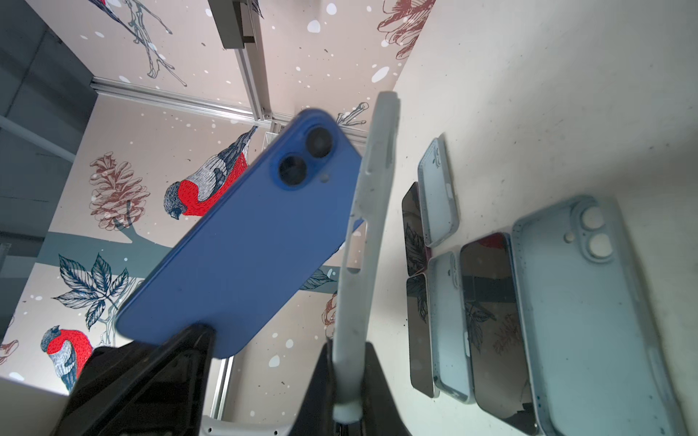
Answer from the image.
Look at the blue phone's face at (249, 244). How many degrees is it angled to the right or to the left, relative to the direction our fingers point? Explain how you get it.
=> Normal (right, down, forward): [0.36, 0.44, -0.82]
Fingers: [-0.01, -0.46, 0.89]
Result: to the right by 20°
